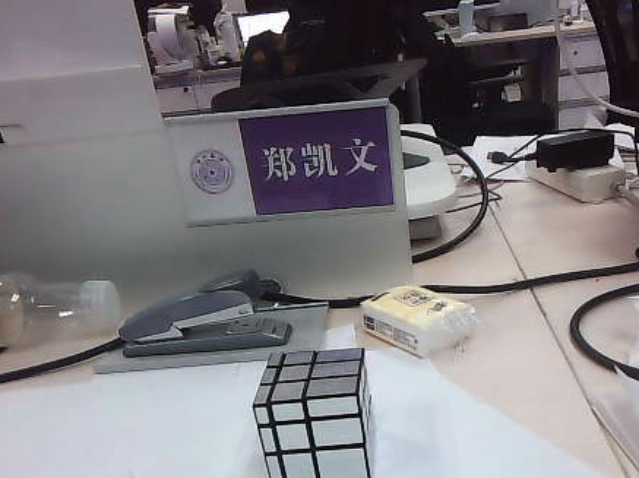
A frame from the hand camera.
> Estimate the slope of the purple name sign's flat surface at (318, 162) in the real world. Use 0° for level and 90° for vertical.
88 deg
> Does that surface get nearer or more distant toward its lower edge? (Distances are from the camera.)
More distant
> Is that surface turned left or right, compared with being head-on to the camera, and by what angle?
Left by 6 deg
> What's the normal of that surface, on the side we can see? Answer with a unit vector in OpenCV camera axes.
[-0.09, 0.34, -0.94]
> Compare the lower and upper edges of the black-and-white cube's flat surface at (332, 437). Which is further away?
Lower
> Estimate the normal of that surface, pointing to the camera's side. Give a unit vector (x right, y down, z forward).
[-0.11, 0.30, -0.95]
